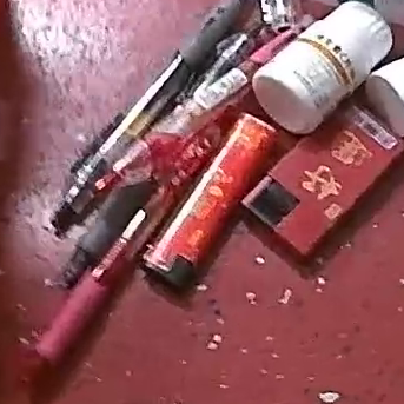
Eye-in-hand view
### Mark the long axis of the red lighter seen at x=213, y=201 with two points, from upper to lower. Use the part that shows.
x=267, y=121 and x=161, y=282

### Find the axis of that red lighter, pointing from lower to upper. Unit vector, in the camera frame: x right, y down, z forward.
(0.52, -0.79, 0.34)

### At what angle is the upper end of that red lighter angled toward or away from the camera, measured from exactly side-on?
Away from the camera by 21 degrees.

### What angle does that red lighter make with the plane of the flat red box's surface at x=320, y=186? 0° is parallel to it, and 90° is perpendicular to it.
2 degrees.

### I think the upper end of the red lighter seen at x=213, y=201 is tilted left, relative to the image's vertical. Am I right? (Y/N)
N

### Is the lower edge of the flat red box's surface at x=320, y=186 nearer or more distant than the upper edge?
Nearer.

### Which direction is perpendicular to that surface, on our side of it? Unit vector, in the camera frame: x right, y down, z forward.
(0.00, -0.35, -0.94)

